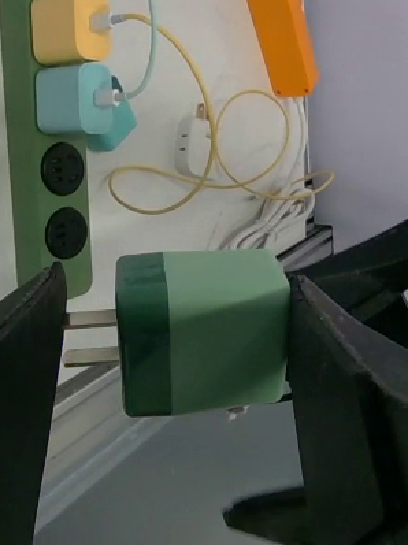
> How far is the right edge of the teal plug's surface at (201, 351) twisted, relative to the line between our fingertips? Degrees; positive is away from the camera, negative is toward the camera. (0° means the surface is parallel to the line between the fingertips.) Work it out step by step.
Normal (right, down, forward): [0.15, 0.38, -0.91]
Line between the fingertips: [1.00, 0.01, 0.00]
Result: 9
